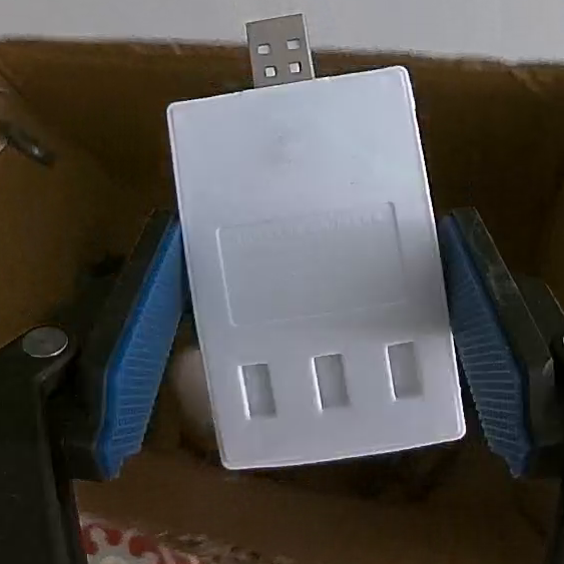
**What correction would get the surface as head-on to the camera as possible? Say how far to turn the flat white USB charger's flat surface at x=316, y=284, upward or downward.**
turn it up by 6 degrees

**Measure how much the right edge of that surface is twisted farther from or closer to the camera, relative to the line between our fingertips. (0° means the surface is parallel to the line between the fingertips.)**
closer by 4 degrees

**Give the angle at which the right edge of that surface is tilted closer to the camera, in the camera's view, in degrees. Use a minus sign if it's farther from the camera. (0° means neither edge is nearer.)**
3

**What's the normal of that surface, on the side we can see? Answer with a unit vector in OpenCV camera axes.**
(-0.11, 0.10, -0.99)

